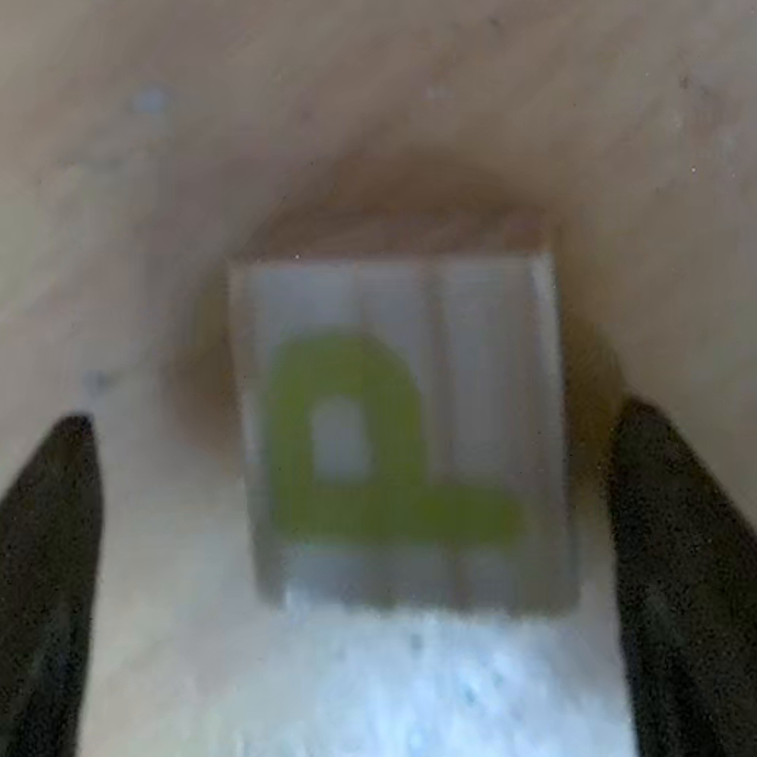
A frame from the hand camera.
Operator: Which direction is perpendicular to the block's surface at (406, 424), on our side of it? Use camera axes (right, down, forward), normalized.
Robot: x=-0.17, y=0.38, z=-0.91
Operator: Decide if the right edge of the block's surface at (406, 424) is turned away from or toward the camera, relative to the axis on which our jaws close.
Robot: Toward
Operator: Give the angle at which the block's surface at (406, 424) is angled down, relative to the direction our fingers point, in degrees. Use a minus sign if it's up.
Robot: -27
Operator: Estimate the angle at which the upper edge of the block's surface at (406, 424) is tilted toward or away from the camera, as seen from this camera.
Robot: Toward by 25°
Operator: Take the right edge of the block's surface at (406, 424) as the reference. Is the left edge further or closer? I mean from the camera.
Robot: Further
